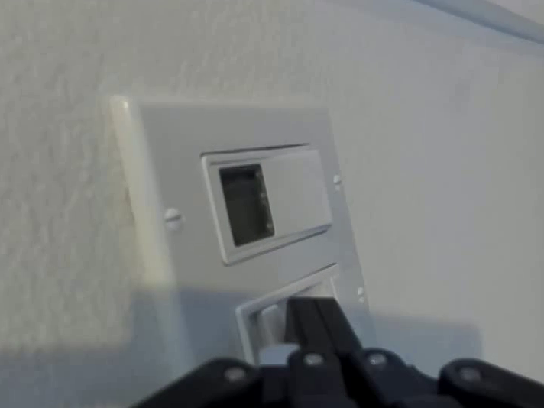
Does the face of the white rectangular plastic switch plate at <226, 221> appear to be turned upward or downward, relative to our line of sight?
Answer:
up
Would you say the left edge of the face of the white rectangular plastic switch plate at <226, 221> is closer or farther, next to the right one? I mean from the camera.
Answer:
closer
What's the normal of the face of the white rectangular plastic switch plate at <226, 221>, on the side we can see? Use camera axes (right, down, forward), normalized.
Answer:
x=0.80, y=-0.17, z=-0.57
